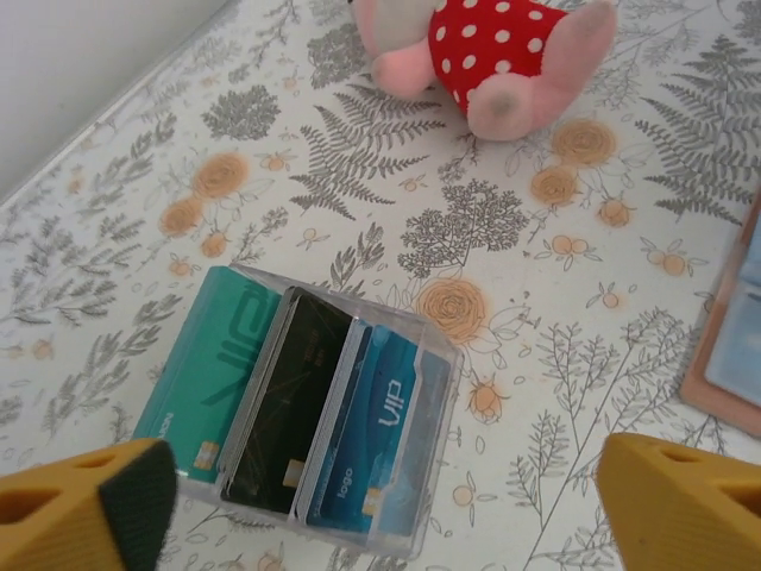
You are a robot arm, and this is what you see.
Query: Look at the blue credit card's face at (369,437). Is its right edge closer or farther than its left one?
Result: farther
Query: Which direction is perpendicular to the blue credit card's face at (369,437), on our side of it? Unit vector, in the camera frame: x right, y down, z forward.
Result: x=0.59, y=-0.15, z=-0.79
